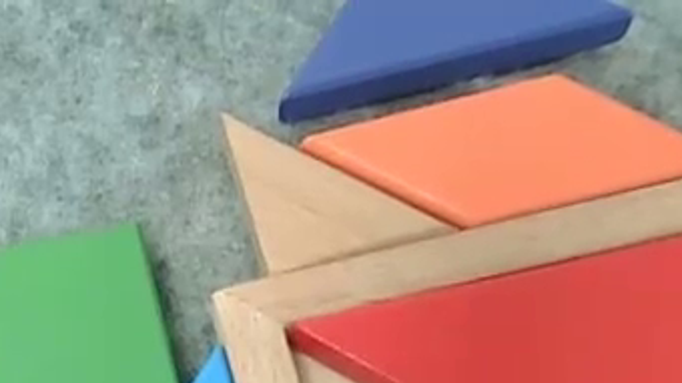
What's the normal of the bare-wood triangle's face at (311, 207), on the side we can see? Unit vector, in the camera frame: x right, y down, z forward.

(0.21, -0.57, -0.79)

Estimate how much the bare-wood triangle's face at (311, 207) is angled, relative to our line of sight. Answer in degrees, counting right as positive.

13

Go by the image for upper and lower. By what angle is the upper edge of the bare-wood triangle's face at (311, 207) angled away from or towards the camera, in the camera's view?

35° away from the camera.

